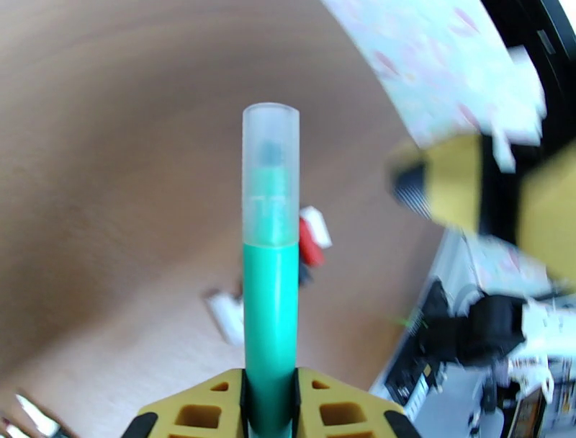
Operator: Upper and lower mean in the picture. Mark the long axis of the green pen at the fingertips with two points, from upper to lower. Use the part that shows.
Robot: (x=273, y=103) and (x=268, y=437)
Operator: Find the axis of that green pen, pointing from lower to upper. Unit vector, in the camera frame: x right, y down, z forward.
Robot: x=0.02, y=-1.00, z=-0.06
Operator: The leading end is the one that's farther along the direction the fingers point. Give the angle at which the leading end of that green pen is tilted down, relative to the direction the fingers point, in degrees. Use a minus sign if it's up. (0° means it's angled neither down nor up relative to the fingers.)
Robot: -68
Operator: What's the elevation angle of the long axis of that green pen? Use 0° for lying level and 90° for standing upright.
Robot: 17 degrees
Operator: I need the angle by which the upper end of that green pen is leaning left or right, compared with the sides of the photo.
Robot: right by 1 degree
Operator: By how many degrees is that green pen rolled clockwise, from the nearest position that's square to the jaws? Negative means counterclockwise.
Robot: 1
